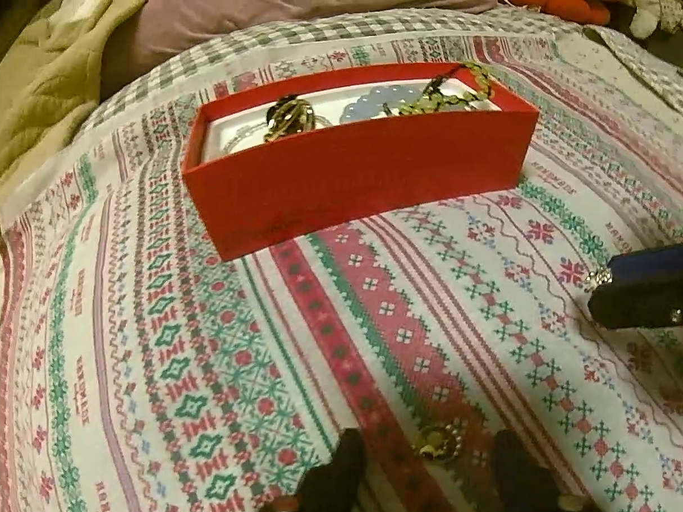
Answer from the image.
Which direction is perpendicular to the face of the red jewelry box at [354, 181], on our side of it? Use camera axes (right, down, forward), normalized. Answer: (0.28, 0.67, -0.68)
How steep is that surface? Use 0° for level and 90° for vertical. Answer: 87 degrees
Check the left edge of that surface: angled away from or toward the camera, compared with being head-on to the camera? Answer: toward the camera
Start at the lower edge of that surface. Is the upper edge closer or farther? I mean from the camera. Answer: closer
